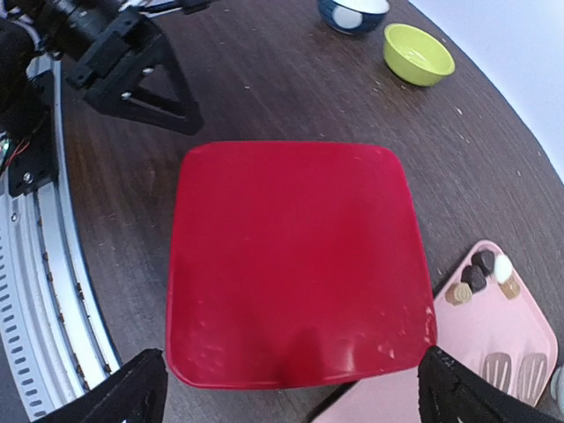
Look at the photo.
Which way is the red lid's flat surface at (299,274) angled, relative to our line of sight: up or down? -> up
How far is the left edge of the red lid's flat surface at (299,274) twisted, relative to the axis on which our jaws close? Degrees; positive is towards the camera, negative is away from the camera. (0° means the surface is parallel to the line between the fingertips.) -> 8
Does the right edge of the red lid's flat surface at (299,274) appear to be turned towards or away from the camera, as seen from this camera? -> away
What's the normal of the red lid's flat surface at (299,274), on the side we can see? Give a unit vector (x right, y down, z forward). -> [0.10, -0.42, -0.90]
